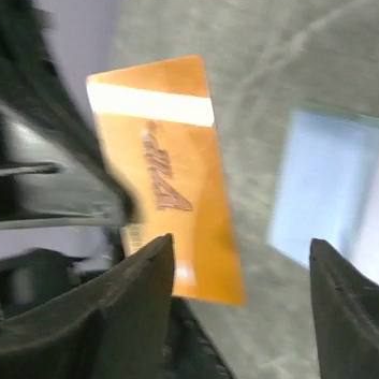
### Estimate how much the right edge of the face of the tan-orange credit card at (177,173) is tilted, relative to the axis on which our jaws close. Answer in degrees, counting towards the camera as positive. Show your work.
Normal (right, down, forward): x=-0.63, y=0.23, z=-0.74
Line between the fingertips: x=0.99, y=0.00, z=-0.15
Result: 31

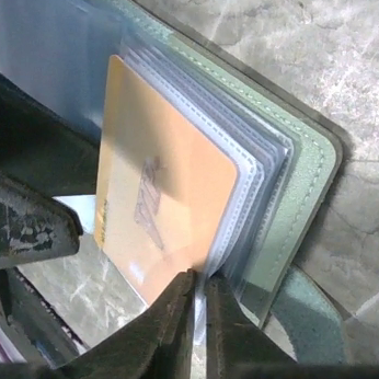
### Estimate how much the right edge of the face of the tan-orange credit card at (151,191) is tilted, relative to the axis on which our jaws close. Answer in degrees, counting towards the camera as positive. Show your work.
Normal (right, down, forward): x=-0.74, y=0.32, z=-0.59
Line between the fingertips: x=1.00, y=0.00, z=-0.07
Result: 45

